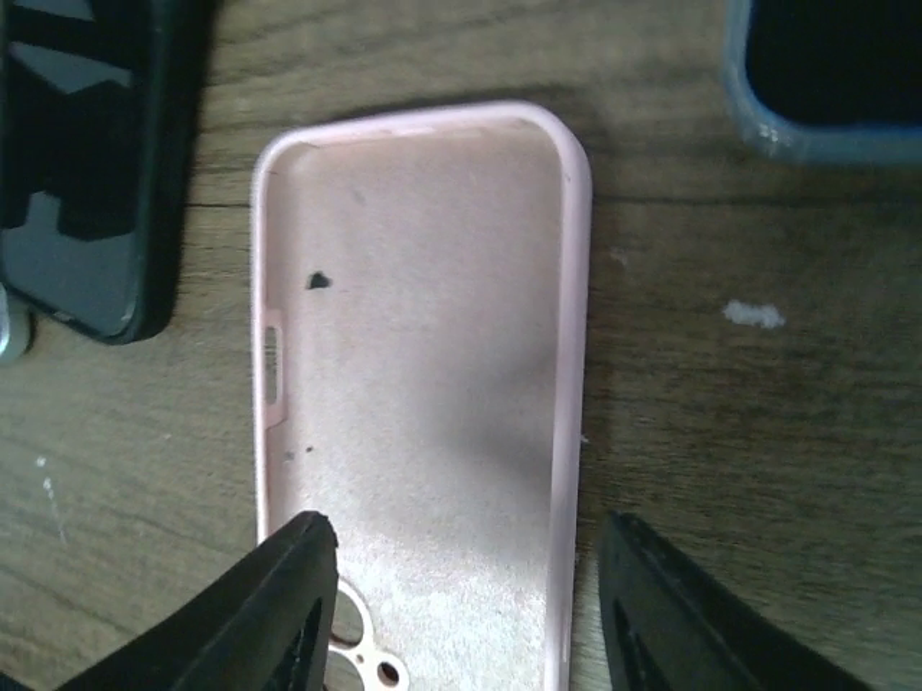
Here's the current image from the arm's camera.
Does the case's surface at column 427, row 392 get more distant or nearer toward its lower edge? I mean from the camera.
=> more distant
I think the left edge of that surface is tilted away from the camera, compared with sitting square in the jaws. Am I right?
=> yes
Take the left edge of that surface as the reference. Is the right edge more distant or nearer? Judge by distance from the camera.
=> nearer
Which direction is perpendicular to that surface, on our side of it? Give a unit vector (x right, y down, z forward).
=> [-0.42, 0.07, -0.91]
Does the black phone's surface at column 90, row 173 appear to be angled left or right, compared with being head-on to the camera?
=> left
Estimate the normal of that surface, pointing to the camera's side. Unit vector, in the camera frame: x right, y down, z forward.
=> [-0.43, 0.09, -0.90]
